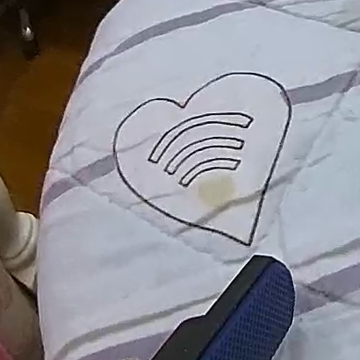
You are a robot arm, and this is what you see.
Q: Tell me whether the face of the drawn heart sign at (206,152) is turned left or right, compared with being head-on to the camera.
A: Left.
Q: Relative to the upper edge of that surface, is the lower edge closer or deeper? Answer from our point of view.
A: Closer.
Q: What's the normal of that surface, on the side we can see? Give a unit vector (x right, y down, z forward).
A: [-0.39, -0.59, -0.71]
